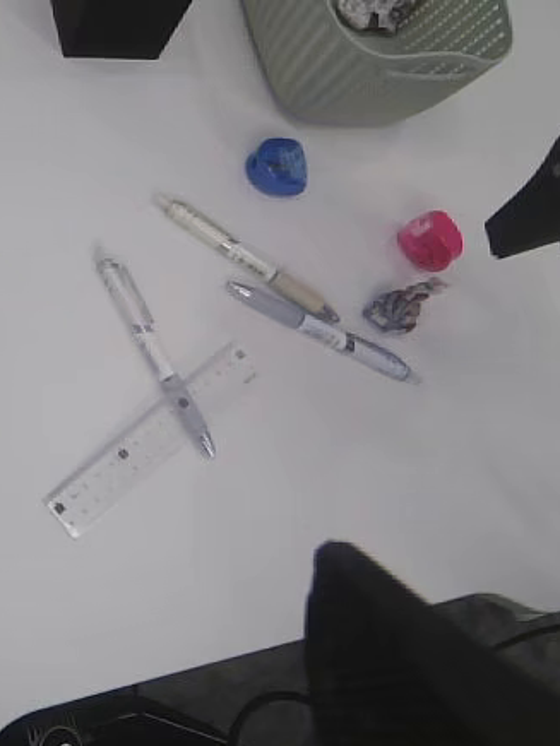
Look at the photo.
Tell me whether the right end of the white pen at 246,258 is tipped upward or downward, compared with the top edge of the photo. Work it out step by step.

Ends: right 339,320; left 155,196
Result: Downward.

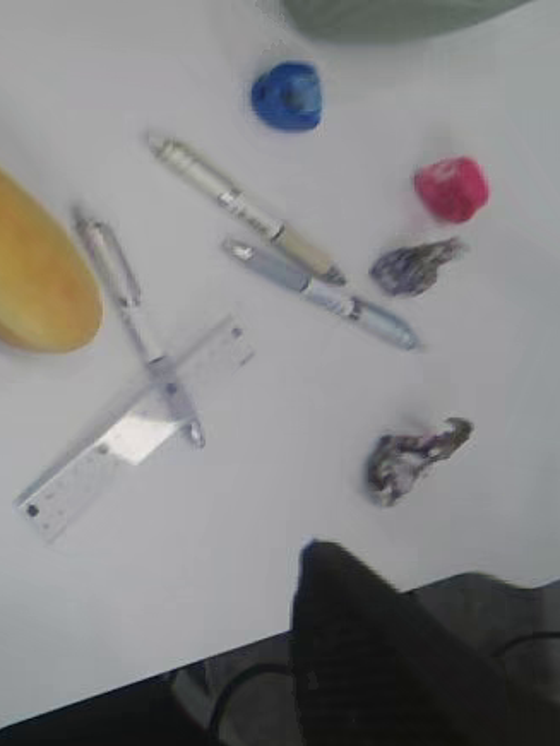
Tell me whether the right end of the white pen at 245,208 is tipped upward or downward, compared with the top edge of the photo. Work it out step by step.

Ends: right 344,282; left 147,134
Result: Downward.

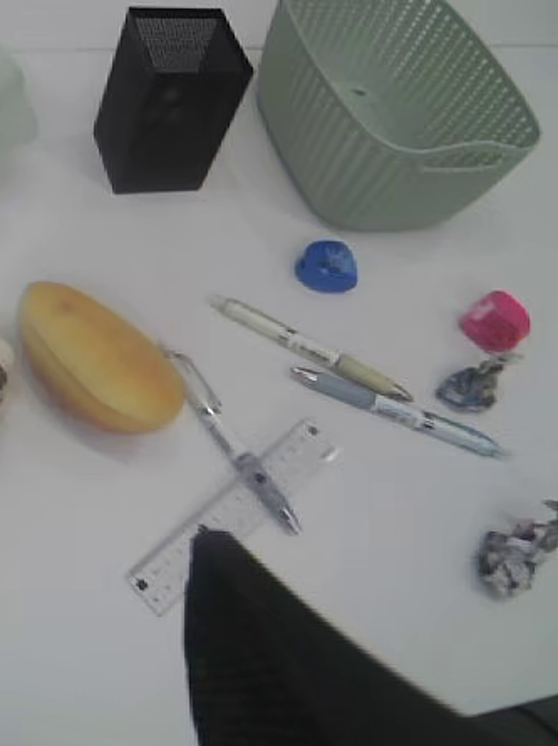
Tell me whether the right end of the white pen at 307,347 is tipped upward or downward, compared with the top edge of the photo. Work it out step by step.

Ends: right 411,399; left 211,299
Result: Downward.

